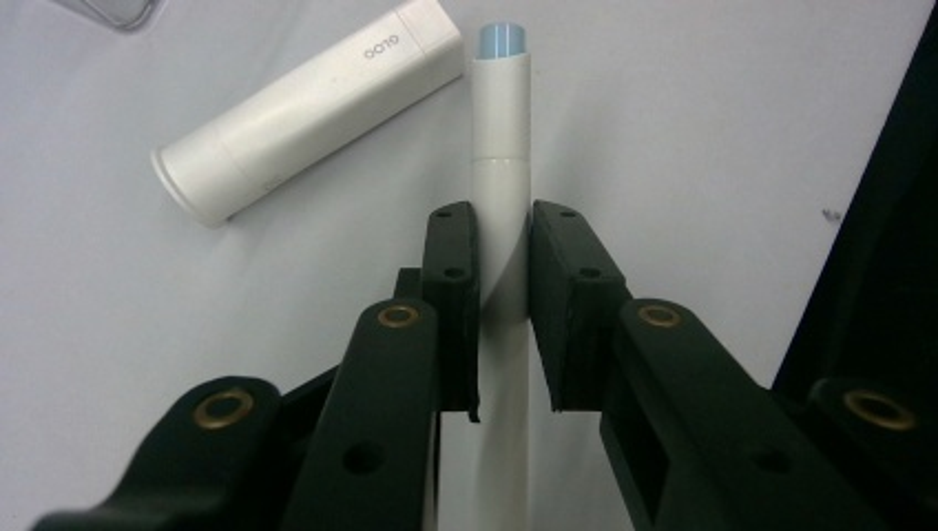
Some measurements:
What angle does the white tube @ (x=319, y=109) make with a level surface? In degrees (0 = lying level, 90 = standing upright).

3 deg

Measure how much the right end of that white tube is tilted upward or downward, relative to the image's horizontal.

31 deg up

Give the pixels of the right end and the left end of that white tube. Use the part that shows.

(x=457, y=28) and (x=173, y=196)

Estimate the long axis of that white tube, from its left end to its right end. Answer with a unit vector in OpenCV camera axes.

[0.84, -0.53, 0.07]

